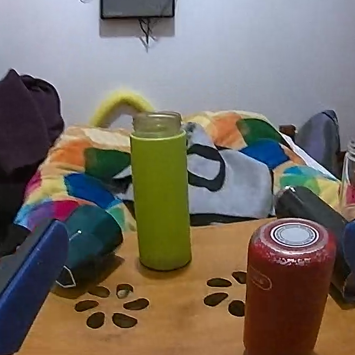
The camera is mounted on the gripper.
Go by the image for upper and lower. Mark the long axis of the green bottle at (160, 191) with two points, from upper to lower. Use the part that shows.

(154, 112) and (168, 270)

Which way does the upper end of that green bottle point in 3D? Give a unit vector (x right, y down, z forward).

(-0.06, -0.94, -0.35)

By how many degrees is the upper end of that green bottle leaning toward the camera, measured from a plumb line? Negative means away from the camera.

-1

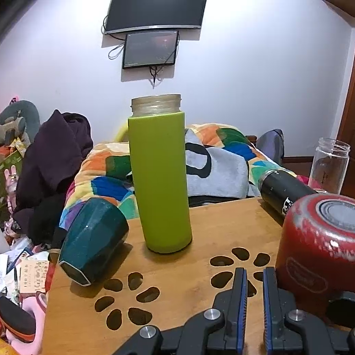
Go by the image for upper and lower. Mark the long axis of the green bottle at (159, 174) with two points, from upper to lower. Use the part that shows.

(157, 95) and (171, 252)

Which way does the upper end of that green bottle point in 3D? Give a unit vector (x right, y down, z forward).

(-0.08, -0.93, -0.35)

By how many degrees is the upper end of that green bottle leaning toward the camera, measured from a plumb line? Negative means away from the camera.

0

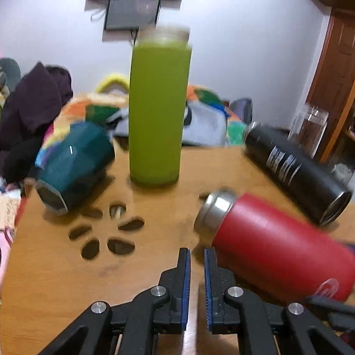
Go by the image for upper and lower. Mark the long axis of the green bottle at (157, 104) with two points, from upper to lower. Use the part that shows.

(163, 26) and (156, 185)

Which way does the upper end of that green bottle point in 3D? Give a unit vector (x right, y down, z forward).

(0.04, -0.84, -0.54)

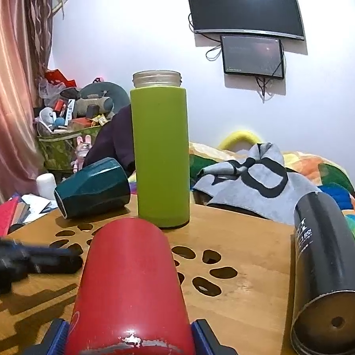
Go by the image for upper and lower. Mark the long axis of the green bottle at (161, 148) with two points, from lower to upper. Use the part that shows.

(164, 229) and (156, 70)

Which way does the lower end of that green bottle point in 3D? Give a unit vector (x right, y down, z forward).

(0.00, 0.97, 0.23)

